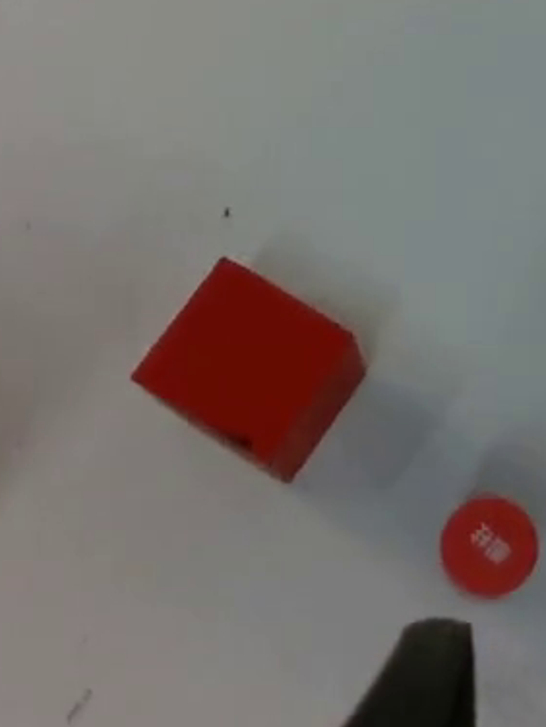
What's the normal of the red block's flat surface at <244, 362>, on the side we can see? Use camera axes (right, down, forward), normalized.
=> [-0.12, -0.27, -0.95]
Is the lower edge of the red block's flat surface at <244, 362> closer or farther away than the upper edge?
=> closer
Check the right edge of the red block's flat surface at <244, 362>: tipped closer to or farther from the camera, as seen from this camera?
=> closer
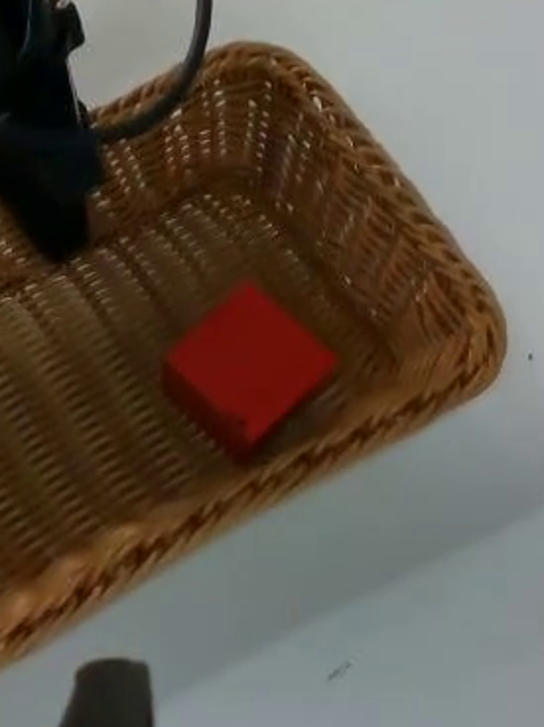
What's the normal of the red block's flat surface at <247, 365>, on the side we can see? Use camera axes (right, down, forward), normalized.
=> [0.12, -0.38, -0.92]
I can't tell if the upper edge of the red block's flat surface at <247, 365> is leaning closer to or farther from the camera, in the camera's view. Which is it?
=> farther
